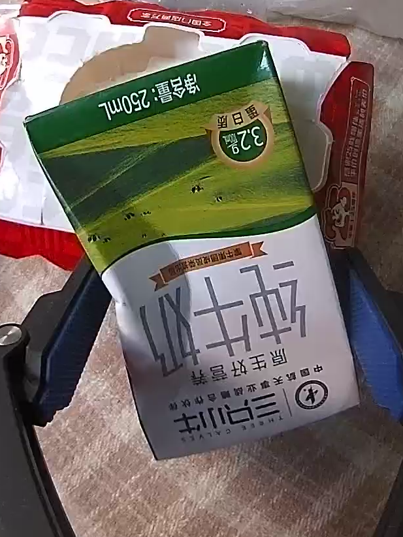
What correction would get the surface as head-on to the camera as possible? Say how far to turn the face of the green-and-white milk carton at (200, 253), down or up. turn it up by 12 degrees
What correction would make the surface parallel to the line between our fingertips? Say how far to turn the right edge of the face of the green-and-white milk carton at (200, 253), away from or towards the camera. turn it towards the camera by 5 degrees
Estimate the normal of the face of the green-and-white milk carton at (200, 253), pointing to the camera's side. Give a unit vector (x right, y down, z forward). (0.04, 0.25, -0.97)
